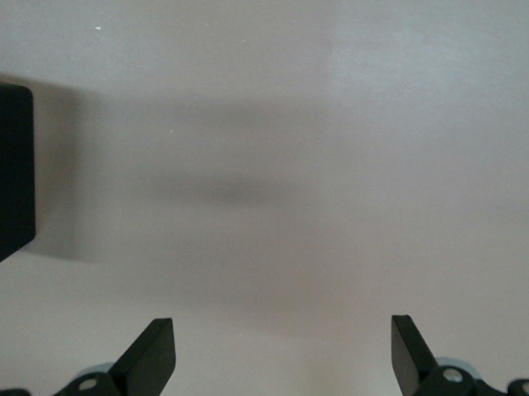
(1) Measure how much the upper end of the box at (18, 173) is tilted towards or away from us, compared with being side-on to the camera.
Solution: 18° towards us
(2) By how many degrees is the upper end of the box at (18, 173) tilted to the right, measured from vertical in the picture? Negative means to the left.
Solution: 0
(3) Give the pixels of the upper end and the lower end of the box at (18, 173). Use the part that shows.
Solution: (18, 84) and (17, 260)
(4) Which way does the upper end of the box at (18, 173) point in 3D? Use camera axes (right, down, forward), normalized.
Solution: [0.17, -0.94, -0.30]
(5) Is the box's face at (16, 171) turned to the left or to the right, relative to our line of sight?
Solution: To the right
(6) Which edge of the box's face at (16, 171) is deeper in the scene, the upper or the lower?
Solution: The lower edge
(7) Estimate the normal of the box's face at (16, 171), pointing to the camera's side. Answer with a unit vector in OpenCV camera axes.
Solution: [0.98, 0.18, -0.01]
